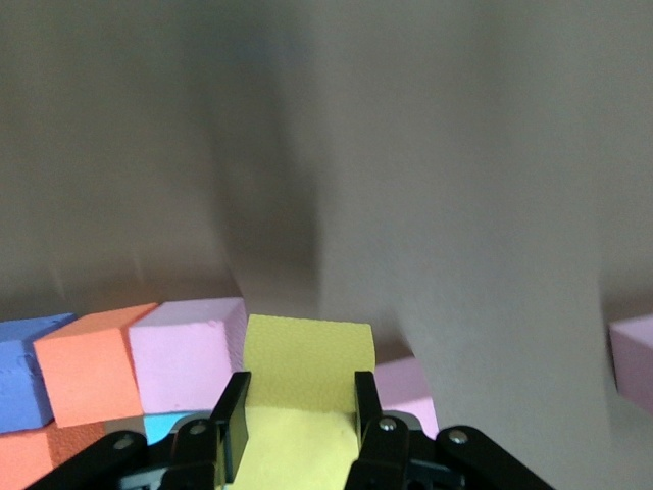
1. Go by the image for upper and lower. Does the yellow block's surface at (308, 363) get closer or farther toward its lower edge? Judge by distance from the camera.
Closer
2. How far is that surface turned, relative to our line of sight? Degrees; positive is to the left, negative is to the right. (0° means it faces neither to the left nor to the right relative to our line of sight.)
-7
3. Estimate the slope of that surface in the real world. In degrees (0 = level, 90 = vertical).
69°
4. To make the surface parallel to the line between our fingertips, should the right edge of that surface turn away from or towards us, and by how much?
Turn it towards us by 7°
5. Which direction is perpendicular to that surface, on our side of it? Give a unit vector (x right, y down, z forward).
[0.11, -0.87, -0.48]
